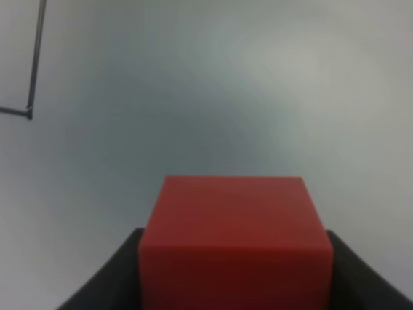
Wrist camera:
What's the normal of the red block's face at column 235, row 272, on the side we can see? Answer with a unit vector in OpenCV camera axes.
[-0.01, 0.28, -0.96]

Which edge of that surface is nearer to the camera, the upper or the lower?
upper

